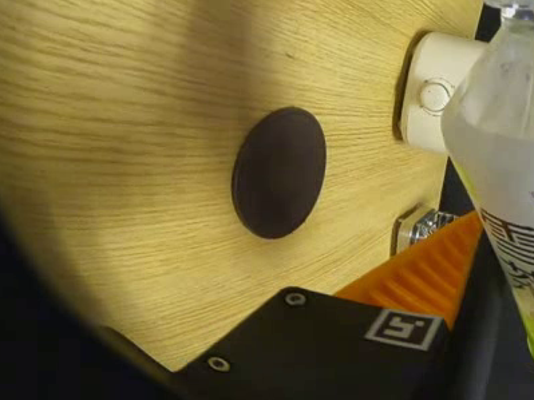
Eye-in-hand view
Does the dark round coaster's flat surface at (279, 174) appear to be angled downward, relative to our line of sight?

Yes

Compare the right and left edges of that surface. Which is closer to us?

The left edge

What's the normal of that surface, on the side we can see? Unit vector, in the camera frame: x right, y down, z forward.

[0.72, 0.30, -0.62]

